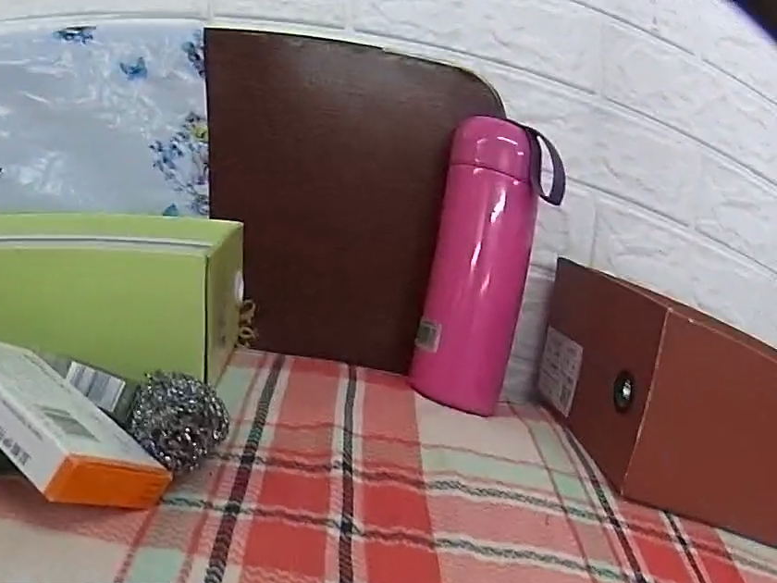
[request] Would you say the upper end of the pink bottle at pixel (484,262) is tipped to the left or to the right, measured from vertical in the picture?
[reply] Right
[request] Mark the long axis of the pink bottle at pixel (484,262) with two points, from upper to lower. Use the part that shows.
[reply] (513,121) and (443,404)
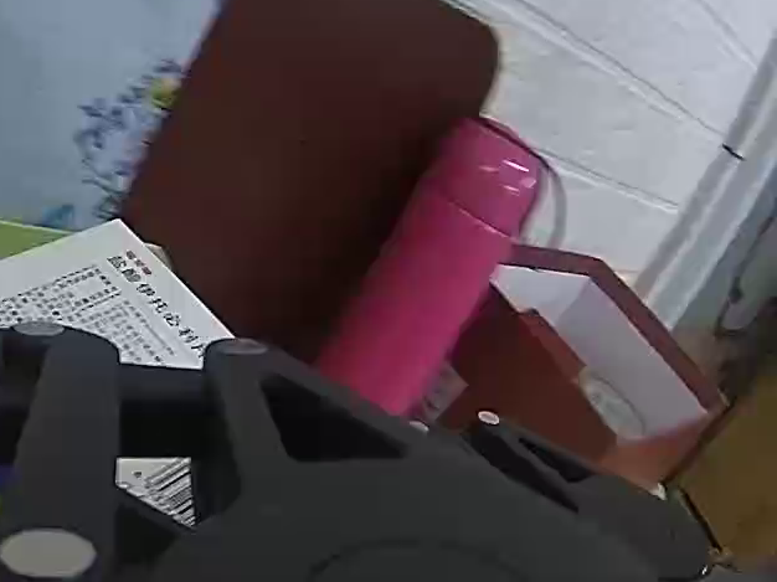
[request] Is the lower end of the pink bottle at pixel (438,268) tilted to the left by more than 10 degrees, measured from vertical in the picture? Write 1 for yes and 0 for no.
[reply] 1
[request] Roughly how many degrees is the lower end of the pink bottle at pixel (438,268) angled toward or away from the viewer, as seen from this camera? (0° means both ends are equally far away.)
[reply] 8 degrees away
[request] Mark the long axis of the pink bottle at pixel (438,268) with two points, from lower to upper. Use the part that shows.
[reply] (354,400) and (511,130)
